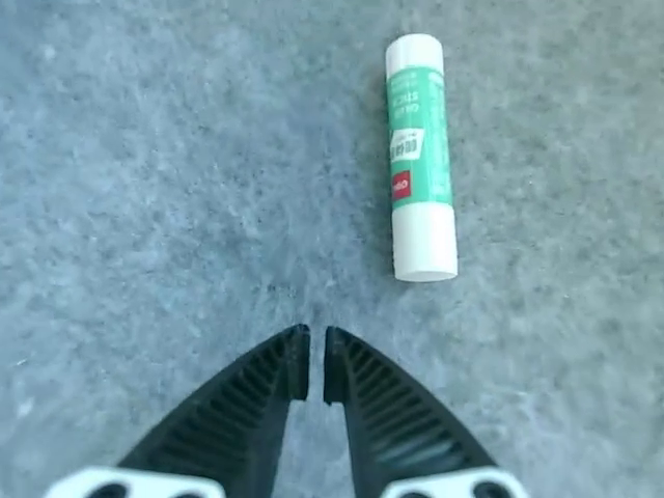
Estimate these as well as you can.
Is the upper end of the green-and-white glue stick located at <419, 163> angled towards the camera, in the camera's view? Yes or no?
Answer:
no
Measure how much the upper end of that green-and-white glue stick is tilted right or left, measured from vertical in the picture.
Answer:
left by 3 degrees
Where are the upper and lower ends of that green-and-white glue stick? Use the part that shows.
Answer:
<412, 33> and <426, 282>
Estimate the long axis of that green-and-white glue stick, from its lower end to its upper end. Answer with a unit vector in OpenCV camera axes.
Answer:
x=-0.01, y=-0.97, z=0.25
